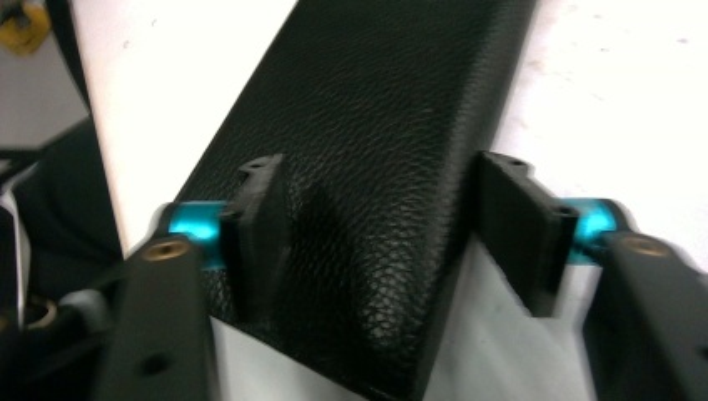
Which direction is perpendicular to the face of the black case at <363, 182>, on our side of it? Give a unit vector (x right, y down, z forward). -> x=-0.29, y=-0.38, z=-0.88
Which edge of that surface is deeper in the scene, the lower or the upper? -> Upper
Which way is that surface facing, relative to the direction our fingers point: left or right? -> Left
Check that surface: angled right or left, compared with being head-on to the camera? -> Left
